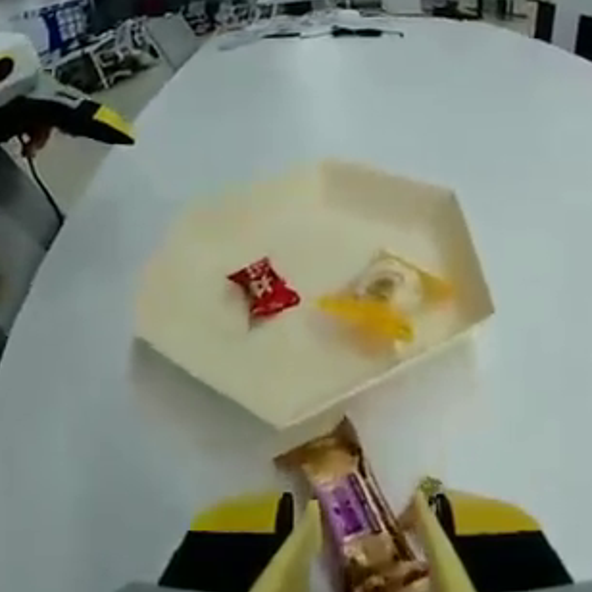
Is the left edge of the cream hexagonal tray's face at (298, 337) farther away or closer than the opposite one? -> farther away
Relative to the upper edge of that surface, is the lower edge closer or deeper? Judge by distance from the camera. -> closer
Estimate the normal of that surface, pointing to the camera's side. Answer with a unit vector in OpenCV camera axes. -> x=-0.16, y=-0.71, z=-0.69
